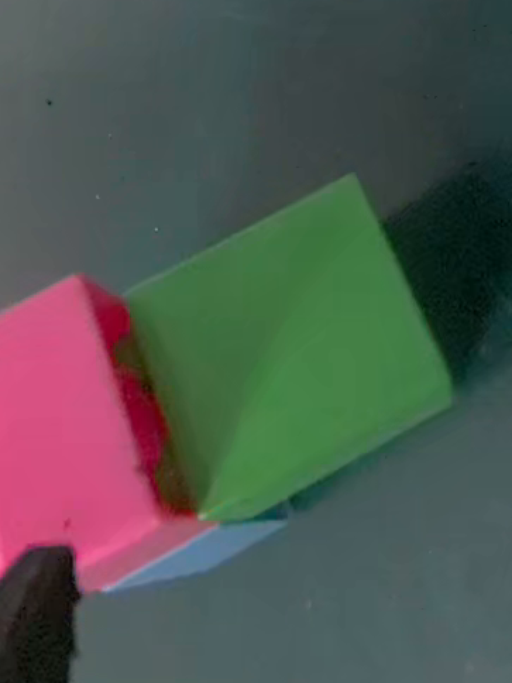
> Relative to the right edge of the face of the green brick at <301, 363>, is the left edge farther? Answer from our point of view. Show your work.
Normal (right, down, forward): x=-0.24, y=-0.13, z=-0.96
Result: yes
